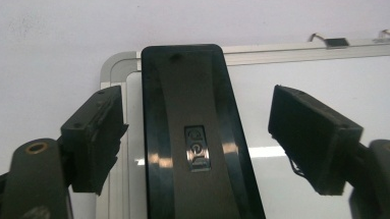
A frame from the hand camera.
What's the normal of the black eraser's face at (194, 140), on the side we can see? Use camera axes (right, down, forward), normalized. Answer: (0.12, -0.43, -0.89)
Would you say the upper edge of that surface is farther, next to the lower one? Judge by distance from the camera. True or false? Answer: True
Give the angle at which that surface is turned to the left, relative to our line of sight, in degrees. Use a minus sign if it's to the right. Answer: -7
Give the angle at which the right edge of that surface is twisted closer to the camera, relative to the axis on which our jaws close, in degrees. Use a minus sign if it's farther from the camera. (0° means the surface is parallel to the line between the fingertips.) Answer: -2
